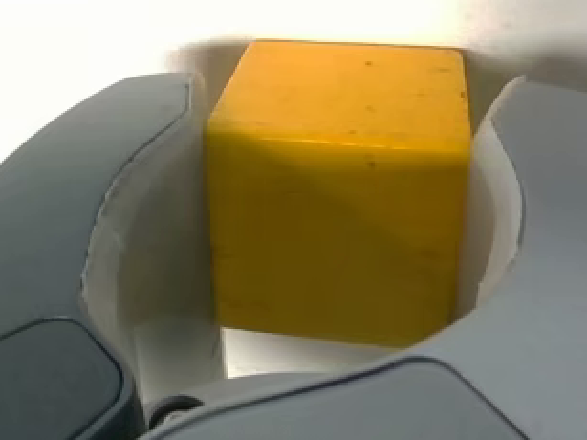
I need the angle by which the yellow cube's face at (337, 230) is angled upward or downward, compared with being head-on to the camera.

32 deg downward.

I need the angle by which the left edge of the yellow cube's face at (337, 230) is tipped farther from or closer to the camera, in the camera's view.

7 deg farther from the camera.

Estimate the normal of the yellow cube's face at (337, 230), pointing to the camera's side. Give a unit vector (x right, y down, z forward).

[-0.15, 0.51, -0.85]

